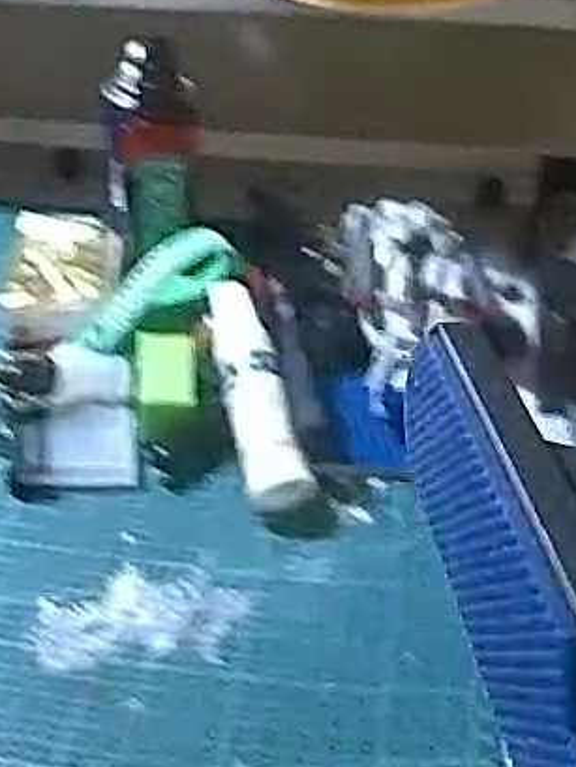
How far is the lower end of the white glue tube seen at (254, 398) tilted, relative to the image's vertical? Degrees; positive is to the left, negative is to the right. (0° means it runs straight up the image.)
-15
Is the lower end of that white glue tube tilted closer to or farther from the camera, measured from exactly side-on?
Closer.
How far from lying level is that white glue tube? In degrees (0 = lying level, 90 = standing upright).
15 degrees.
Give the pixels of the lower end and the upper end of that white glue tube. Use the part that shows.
(284, 514) and (223, 280)
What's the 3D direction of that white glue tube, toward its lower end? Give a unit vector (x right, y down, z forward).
x=0.23, y=0.79, z=-0.57
